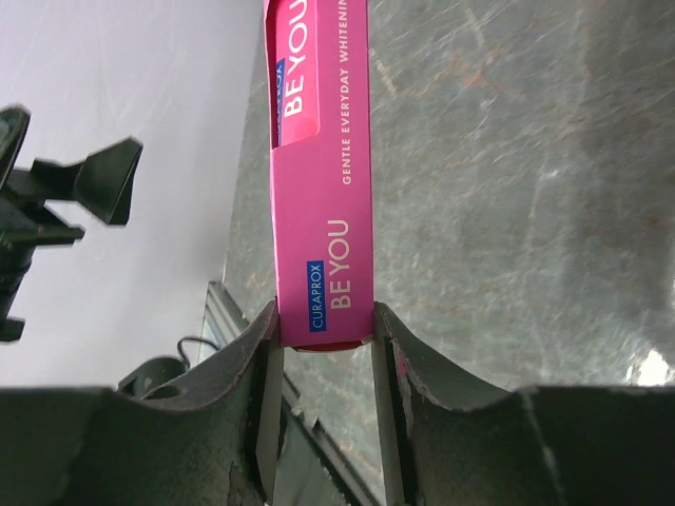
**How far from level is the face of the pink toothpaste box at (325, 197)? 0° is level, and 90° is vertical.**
64°.

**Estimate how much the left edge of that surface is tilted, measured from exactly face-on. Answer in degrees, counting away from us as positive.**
-2

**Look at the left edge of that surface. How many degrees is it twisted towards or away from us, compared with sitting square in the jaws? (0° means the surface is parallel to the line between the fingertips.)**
Towards by 3°.

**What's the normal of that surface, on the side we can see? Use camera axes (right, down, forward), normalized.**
(0.07, 0.03, -1.00)

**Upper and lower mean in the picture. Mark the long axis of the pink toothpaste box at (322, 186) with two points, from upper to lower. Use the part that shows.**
(323, 0) and (321, 350)

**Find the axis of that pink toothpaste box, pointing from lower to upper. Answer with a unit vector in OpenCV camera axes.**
(0.00, -1.00, 0.01)

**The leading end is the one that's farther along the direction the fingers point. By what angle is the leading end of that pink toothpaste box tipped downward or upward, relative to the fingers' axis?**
Up by 40°.

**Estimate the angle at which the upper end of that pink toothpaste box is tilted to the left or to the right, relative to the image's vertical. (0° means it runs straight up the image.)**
0°.

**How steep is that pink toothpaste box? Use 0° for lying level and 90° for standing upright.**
3°.

